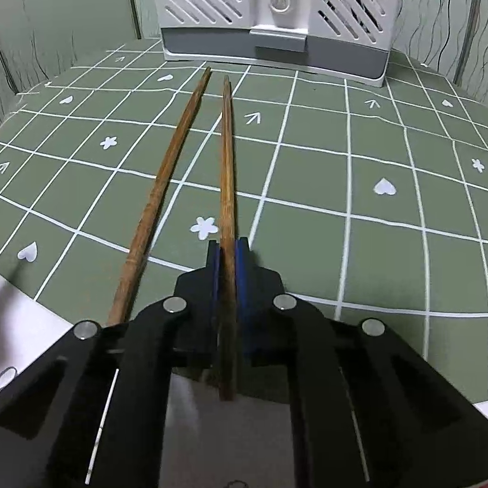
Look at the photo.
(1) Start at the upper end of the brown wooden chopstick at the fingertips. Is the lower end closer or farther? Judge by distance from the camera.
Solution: Closer
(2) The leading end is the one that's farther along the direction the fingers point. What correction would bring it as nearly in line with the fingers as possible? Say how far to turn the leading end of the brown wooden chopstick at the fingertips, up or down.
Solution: Turn it down by 31°
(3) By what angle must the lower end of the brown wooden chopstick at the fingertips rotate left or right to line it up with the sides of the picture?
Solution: 0°
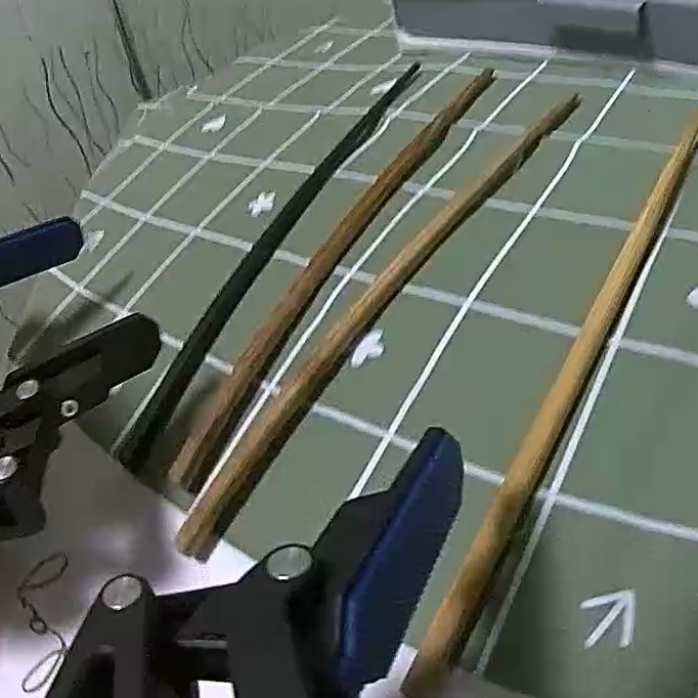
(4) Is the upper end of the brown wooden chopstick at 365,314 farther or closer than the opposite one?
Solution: Farther
